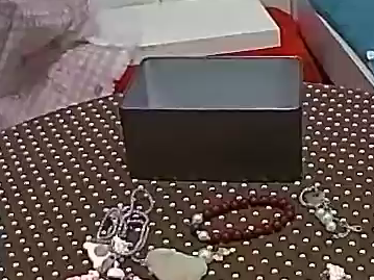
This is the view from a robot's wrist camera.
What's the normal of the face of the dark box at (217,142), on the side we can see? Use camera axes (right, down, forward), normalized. [-0.16, 0.54, -0.82]
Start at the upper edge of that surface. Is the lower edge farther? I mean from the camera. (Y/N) Y
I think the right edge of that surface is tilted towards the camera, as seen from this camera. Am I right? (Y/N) Y
